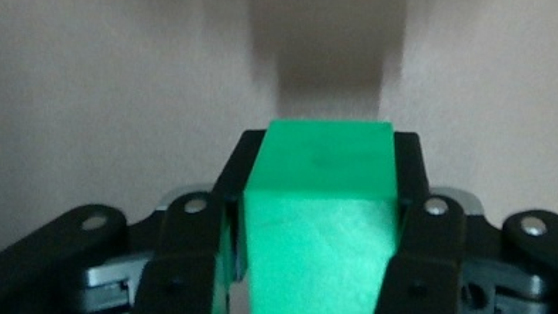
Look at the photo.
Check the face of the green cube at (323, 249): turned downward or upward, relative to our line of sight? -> down
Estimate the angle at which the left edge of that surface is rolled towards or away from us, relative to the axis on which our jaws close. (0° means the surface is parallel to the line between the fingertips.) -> 0 degrees
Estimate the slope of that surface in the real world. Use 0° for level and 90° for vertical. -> 4 degrees
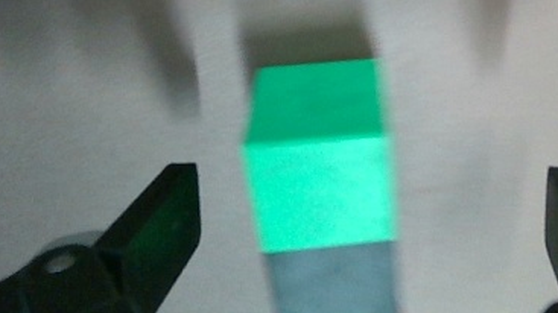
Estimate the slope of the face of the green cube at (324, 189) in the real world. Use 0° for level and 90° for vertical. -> 2 degrees
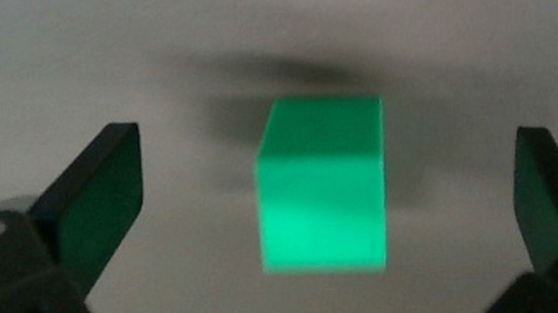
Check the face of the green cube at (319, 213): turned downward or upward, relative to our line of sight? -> down
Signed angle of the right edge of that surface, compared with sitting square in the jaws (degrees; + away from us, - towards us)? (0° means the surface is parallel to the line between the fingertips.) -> 0
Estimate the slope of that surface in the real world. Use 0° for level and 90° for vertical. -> 13 degrees
